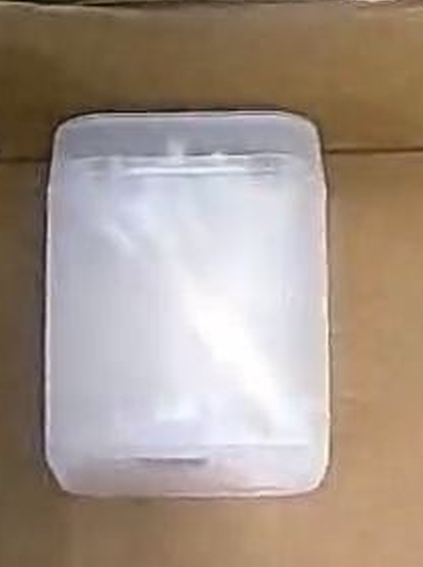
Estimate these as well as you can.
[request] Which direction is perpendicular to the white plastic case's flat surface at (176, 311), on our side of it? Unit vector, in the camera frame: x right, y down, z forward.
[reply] (0.12, -0.17, -0.98)
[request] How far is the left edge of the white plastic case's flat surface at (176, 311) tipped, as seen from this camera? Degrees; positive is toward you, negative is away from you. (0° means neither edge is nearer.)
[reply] 6
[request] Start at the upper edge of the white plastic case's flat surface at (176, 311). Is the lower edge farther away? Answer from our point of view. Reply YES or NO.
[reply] NO
